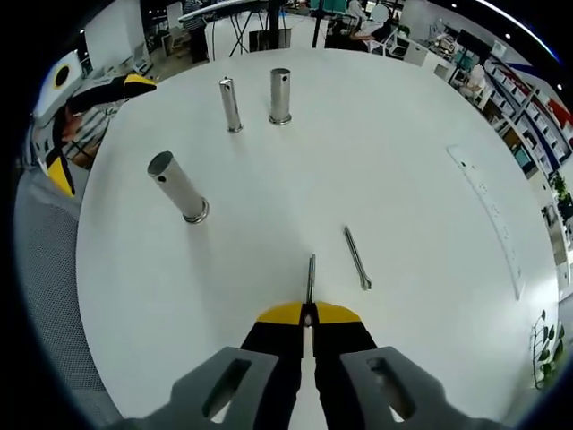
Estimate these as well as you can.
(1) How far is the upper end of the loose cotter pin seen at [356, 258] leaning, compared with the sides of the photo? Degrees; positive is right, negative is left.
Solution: -20
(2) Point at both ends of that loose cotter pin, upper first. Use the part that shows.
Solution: [344, 226] and [368, 290]
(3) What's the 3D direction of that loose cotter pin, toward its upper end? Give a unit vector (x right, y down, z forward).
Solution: [-0.26, -0.87, 0.41]
